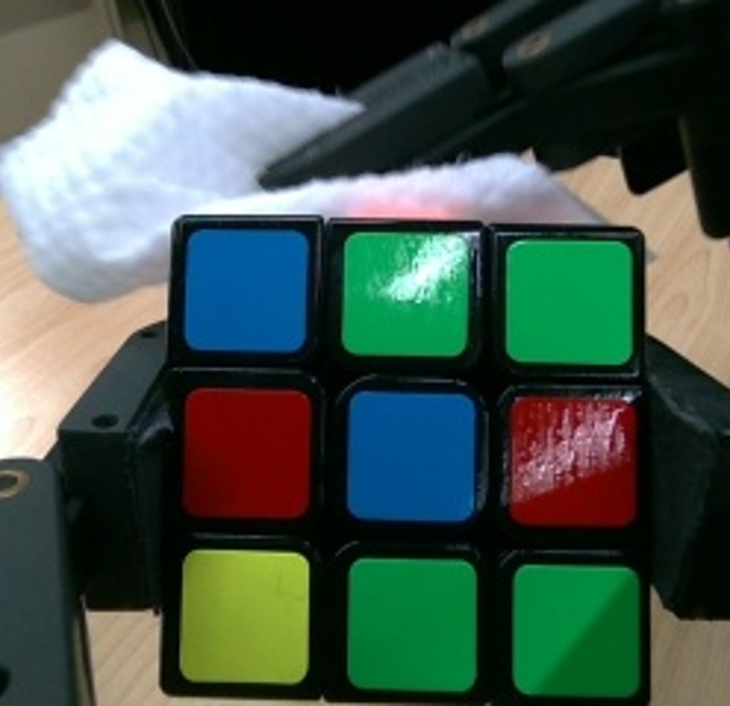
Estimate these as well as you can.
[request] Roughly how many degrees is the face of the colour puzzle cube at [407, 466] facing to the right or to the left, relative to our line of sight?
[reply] 4 deg to the right
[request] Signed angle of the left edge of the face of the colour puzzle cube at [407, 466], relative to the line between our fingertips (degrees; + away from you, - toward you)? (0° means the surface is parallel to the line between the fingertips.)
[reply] 3
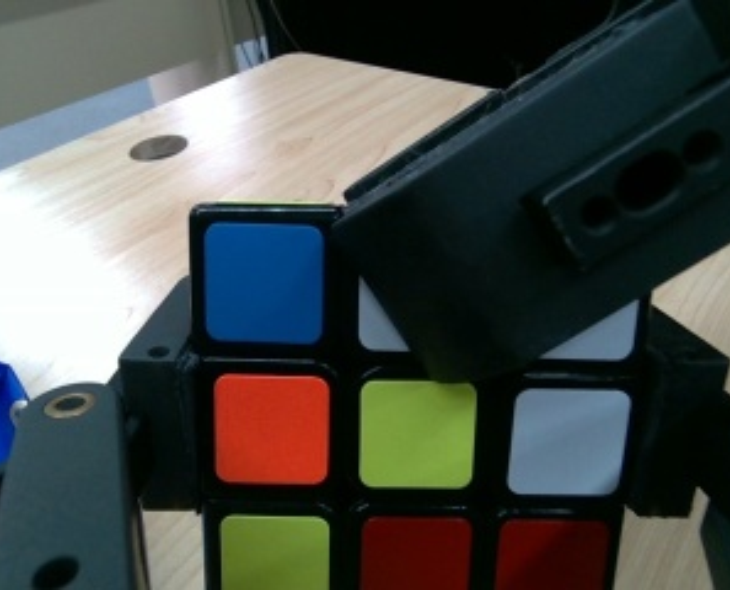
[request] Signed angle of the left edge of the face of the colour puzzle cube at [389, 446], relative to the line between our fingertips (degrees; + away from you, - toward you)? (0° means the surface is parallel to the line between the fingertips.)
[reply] 2
